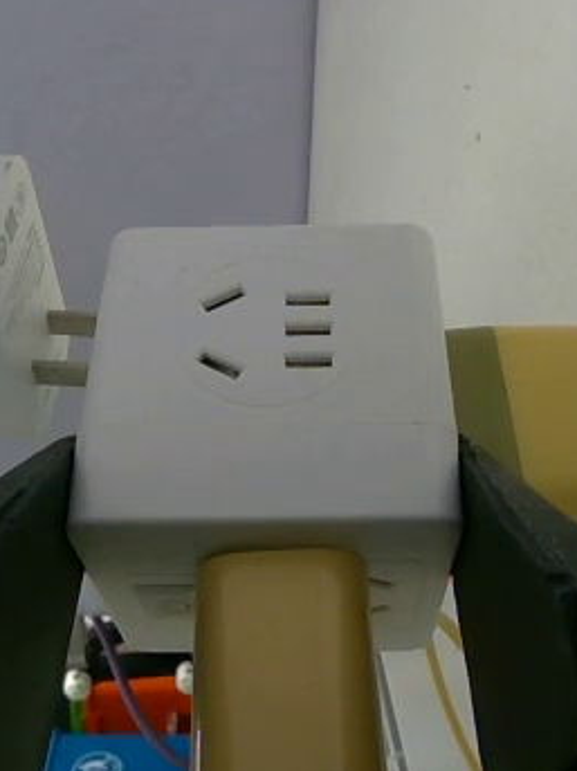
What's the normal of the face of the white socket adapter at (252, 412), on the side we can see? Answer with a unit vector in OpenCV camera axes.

x=0.01, y=-0.54, z=-0.84

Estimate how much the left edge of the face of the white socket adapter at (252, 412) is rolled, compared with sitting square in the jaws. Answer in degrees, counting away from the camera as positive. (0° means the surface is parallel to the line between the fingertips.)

-2

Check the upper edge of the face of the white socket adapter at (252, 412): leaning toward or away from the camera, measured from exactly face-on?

away from the camera

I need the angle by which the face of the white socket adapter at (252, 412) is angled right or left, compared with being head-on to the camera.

2 deg left

